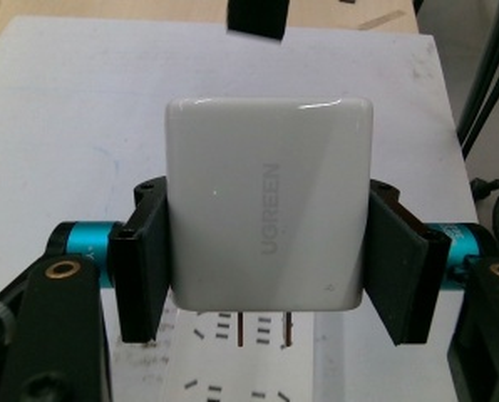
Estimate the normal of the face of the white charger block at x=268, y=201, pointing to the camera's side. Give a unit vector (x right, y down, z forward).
[0.06, 0.19, -0.98]
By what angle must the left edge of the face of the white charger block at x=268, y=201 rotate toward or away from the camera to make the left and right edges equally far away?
turn it away from the camera by 7 deg
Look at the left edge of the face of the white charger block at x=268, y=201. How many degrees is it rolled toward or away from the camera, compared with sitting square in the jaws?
0 deg
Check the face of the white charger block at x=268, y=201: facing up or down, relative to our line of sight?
down
